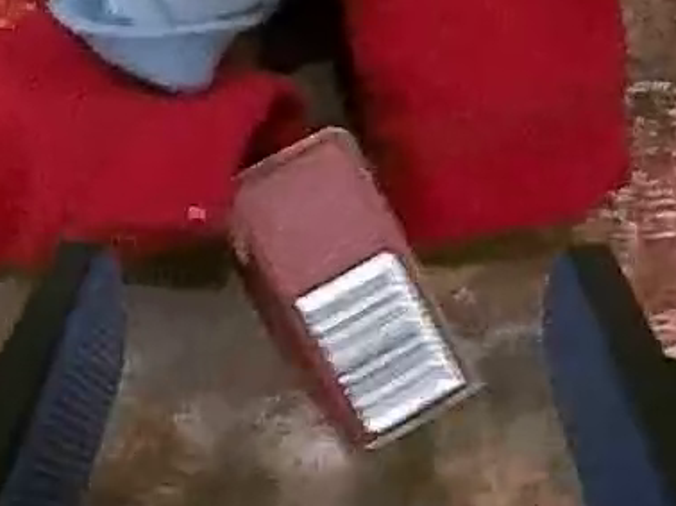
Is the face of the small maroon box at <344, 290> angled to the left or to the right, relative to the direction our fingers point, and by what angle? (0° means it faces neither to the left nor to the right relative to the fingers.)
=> 11° to the right
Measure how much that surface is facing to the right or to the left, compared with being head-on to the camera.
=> 11° to the right
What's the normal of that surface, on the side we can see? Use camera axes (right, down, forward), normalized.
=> x=0.18, y=-0.02, z=-0.98
